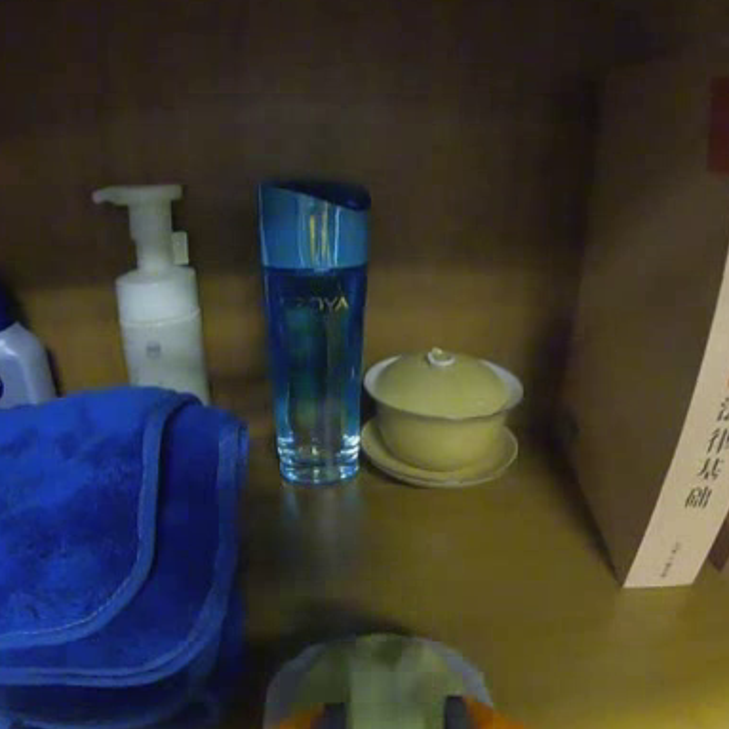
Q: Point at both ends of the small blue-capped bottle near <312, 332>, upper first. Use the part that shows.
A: <310, 181> and <318, 484>
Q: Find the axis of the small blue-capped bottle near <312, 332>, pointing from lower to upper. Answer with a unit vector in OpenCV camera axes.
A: (0.02, -0.88, -0.48)
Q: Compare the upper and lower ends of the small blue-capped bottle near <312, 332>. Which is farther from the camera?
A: lower
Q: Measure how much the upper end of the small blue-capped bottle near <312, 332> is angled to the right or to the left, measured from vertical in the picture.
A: left by 2°
